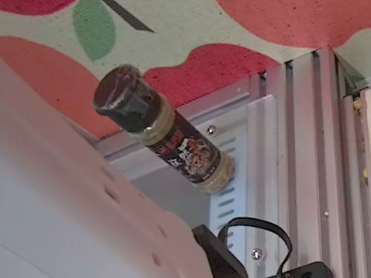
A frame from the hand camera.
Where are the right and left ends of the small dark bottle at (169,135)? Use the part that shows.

(227,184) and (102,77)

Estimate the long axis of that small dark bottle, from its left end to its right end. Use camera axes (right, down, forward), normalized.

(0.66, 0.57, 0.50)

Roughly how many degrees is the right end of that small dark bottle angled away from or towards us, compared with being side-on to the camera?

29 degrees away.

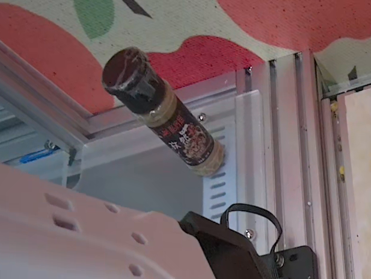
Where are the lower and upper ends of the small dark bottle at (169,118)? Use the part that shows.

(218,170) and (112,56)

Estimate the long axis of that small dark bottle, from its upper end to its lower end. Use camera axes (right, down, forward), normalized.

(0.58, 0.59, 0.56)

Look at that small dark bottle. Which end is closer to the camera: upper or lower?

Upper.

